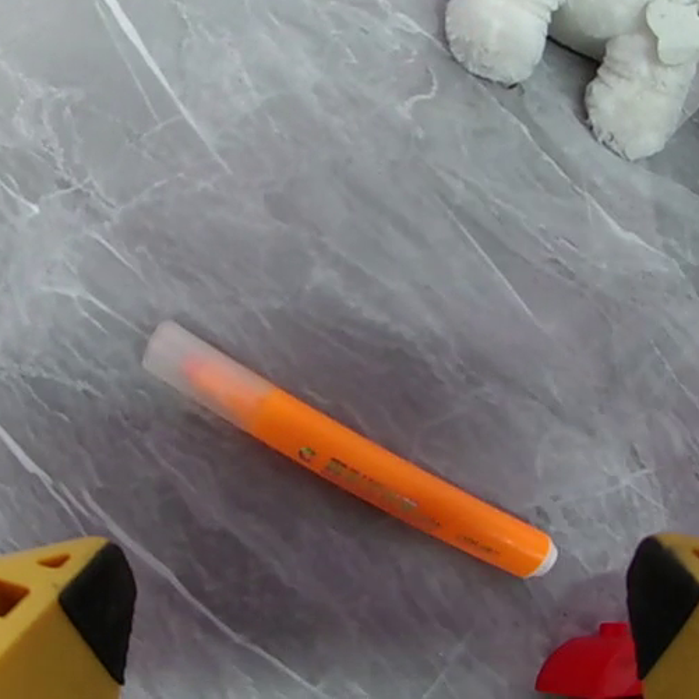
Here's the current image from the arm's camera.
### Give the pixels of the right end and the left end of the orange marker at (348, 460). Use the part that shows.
(552, 565) and (151, 337)

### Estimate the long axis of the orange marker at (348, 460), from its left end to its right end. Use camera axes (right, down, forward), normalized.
x=0.85, y=0.52, z=0.05

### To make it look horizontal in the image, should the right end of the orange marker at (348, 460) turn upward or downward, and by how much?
Turn it up by 30 deg

